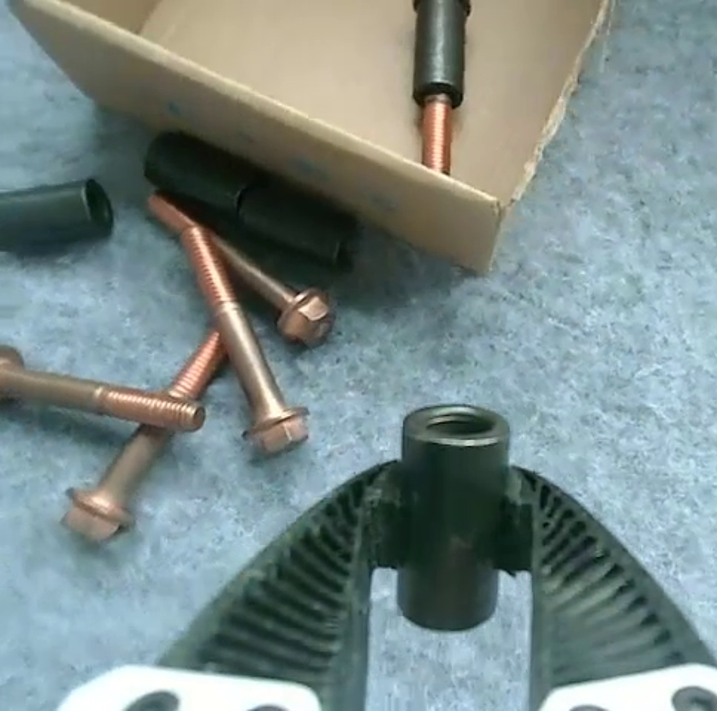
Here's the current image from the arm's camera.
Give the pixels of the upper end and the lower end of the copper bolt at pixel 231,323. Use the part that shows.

172,188 and 286,449

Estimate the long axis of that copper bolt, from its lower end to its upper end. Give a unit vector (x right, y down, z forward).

x=-0.40, y=-0.87, z=0.28

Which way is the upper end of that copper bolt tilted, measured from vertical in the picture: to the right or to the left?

left

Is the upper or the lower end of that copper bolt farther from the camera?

upper

